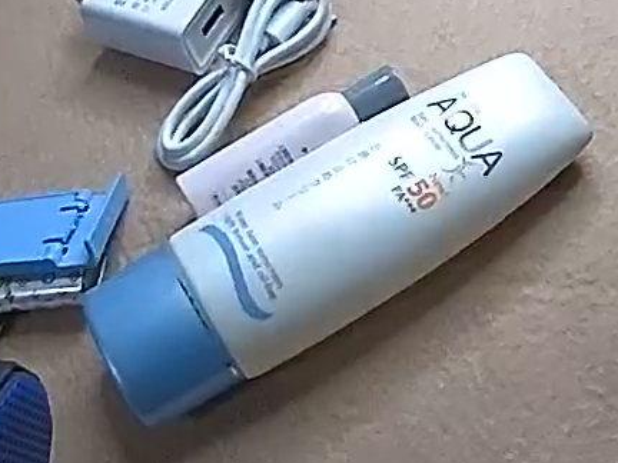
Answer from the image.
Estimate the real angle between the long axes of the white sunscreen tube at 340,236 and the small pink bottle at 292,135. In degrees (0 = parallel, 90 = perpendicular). 2 degrees.
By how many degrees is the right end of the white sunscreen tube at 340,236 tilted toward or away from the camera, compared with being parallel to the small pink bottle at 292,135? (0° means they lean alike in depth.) 0 degrees.
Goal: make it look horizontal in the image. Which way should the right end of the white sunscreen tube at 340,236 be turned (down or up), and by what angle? Turn it 31 degrees down.
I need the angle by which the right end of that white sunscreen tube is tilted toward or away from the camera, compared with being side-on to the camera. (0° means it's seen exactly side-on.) 7 degrees away from the camera.
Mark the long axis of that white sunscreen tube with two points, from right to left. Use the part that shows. 571,95 and 107,373
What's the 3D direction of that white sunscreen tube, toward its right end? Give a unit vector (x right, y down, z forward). (0.85, -0.51, 0.09)
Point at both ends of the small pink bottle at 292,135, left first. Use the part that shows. 183,194 and 402,77
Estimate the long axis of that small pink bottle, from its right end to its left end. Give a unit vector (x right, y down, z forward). (-0.87, 0.48, -0.09)
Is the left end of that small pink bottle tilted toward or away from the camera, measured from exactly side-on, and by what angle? 7 degrees toward the camera.
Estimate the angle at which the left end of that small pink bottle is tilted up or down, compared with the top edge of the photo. 28 degrees down.
